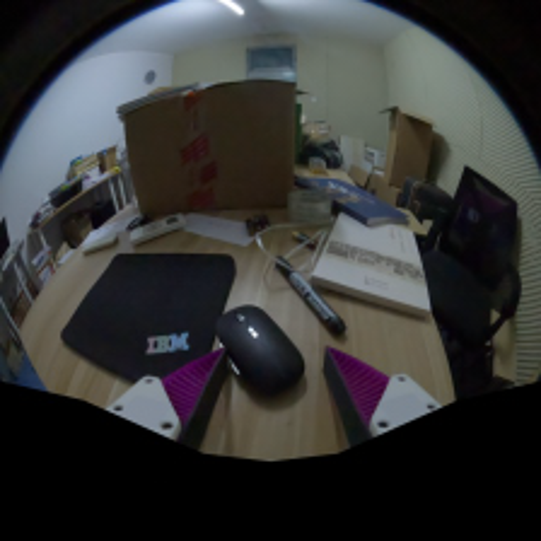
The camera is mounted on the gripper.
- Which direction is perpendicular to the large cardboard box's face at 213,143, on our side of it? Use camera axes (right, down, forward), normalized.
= x=-0.01, y=0.63, z=-0.77
